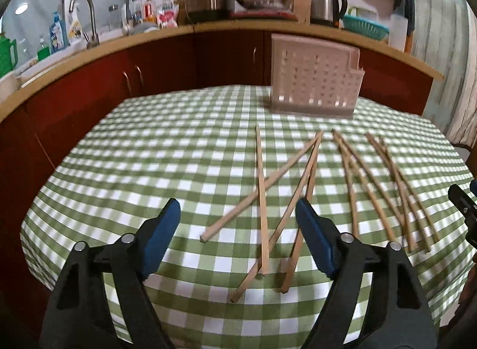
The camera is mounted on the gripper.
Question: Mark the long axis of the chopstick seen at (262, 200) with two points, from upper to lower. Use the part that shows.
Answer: (256, 125) and (265, 274)

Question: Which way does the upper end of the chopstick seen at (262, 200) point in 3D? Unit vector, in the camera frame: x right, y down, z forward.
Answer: [0.04, -0.70, 0.71]

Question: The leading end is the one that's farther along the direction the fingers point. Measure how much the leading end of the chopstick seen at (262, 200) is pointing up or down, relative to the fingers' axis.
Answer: 23 degrees up

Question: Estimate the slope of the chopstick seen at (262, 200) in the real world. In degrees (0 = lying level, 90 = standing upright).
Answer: 2 degrees

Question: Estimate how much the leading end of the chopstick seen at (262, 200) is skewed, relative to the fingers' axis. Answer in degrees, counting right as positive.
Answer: 3

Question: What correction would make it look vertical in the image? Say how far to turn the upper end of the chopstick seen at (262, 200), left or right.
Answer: Turn it 3 degrees right

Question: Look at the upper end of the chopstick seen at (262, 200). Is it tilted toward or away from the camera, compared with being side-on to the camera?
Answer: Away

